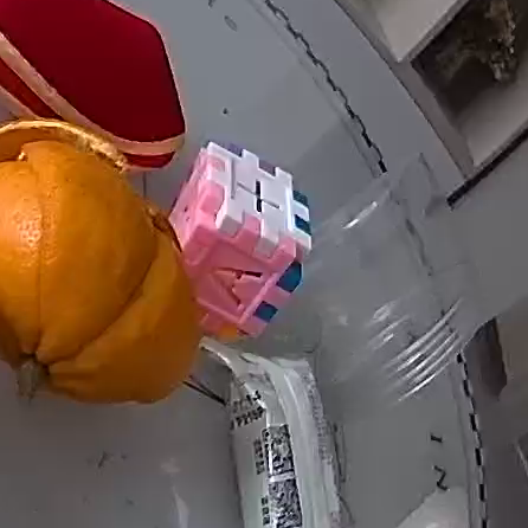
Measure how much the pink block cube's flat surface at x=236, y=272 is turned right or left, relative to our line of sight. right by 1°
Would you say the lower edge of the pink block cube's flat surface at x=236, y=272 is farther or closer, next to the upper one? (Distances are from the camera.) farther
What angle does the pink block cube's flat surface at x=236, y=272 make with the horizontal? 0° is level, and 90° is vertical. 86°
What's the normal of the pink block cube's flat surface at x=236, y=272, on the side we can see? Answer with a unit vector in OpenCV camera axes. [0.04, 0.62, -0.78]
